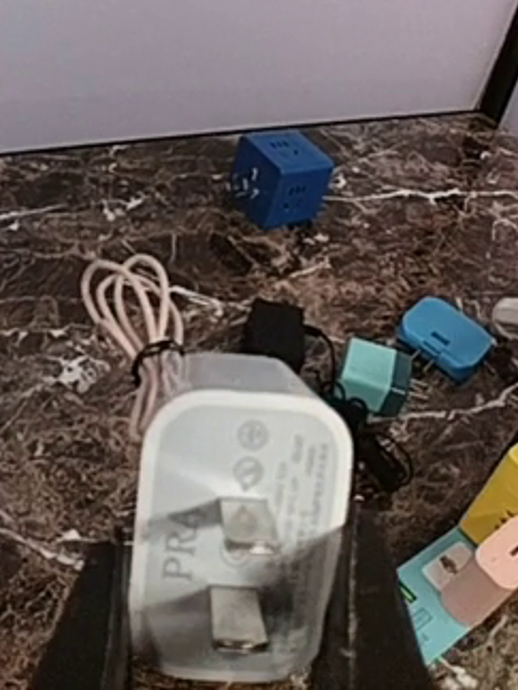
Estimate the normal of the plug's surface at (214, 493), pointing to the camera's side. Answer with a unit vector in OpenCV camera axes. (0.05, -0.02, -1.00)
